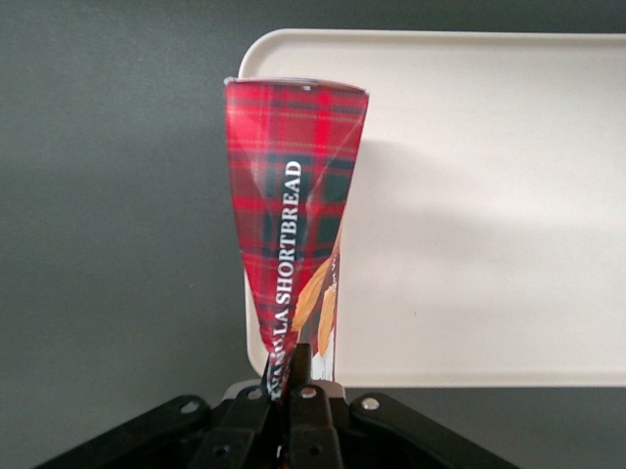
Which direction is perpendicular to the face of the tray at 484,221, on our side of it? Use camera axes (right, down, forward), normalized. x=0.01, y=0.22, z=-0.98
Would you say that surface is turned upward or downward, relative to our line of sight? down
